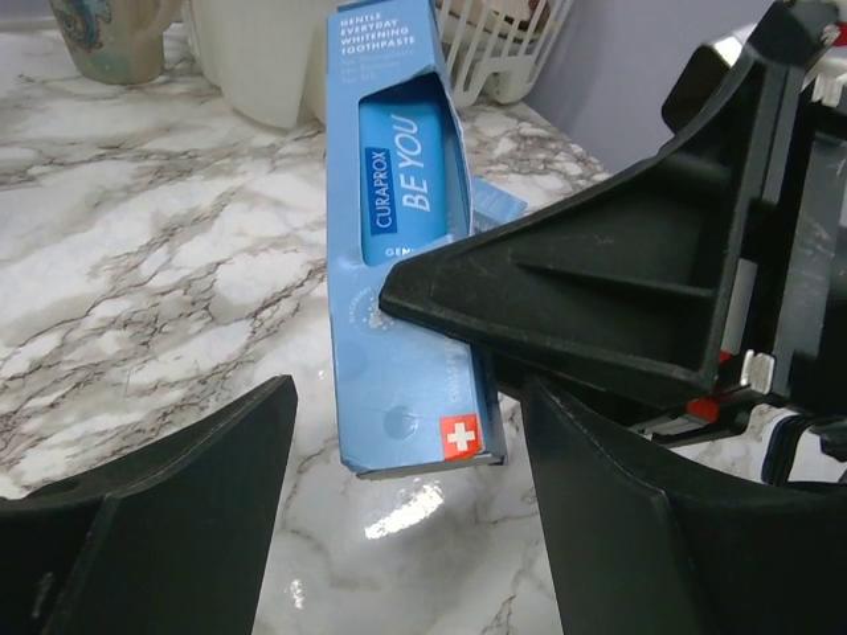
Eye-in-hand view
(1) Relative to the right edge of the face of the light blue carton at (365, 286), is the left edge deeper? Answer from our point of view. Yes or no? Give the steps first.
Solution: Normal (right, down, forward): x=-0.16, y=-0.33, z=-0.93
Result: yes
